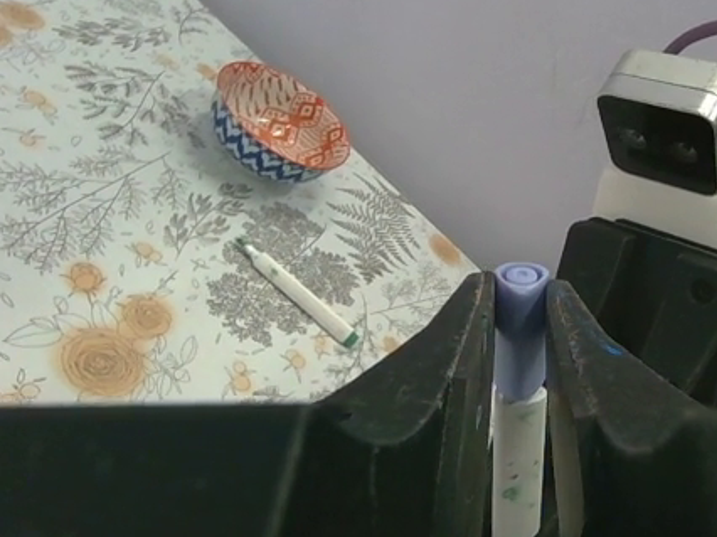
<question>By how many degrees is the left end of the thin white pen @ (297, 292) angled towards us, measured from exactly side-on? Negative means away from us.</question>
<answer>-2</answer>
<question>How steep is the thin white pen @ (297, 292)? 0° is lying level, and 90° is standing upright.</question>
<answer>1 degree.</answer>
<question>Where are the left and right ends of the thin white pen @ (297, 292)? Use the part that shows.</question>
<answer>(236, 239) and (355, 343)</answer>
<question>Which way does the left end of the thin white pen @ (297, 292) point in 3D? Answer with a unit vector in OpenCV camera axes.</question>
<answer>[-0.74, -0.67, 0.00]</answer>
